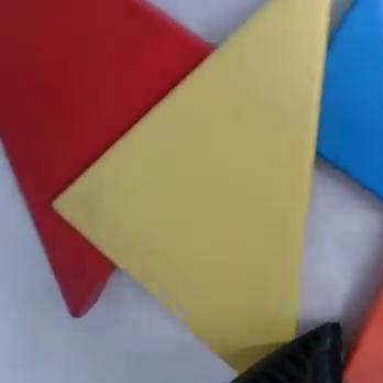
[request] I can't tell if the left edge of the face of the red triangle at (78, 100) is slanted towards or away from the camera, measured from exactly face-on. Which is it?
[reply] Away
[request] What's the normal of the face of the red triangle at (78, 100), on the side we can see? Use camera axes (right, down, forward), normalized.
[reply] [-0.37, 0.21, -0.90]
